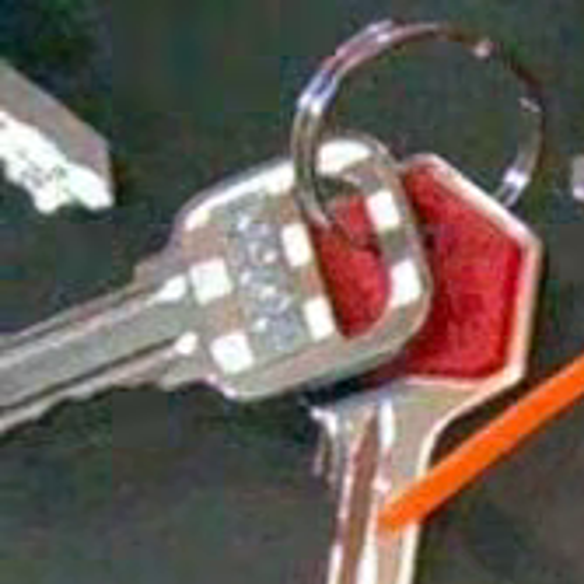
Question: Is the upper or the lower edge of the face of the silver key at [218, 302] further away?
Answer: upper

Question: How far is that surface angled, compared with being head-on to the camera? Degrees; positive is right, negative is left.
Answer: -40

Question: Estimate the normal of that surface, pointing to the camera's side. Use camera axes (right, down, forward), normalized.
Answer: [-0.59, -0.27, -0.76]

